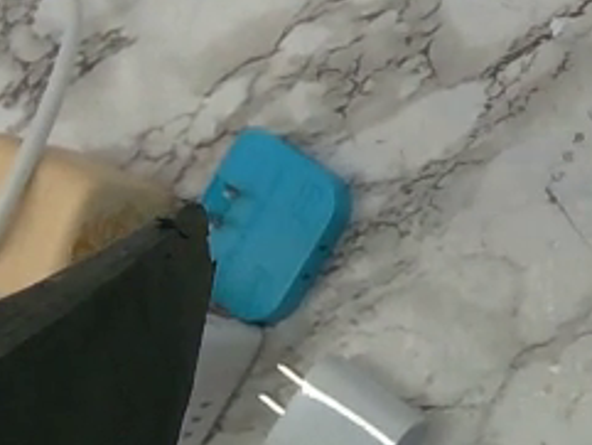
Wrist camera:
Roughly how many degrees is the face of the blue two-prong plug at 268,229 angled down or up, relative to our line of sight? Up by 5°.
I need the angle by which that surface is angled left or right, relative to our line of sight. Left by 27°.
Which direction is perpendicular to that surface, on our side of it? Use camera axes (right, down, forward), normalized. x=-0.44, y=-0.09, z=-0.90
